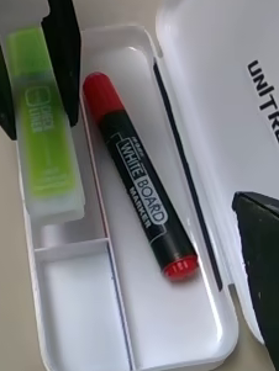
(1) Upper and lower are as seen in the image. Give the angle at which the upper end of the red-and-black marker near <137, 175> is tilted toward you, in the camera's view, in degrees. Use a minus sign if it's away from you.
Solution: -27
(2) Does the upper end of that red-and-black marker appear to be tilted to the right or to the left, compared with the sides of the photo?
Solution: left
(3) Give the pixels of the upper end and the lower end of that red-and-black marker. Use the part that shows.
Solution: <89, 74> and <186, 279>
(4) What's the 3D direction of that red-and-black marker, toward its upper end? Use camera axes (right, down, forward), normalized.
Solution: x=-0.38, y=-0.83, z=0.41
